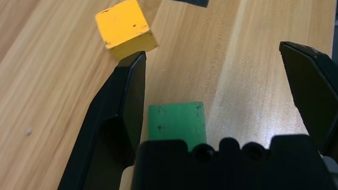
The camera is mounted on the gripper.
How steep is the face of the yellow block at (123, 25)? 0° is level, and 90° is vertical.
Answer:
1°.
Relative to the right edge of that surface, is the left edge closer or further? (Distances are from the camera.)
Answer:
Further.
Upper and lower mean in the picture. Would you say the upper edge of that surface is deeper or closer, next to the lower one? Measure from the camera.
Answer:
Deeper.
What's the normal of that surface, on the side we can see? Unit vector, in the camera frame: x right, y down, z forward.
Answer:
x=-0.15, y=-0.19, z=-0.97
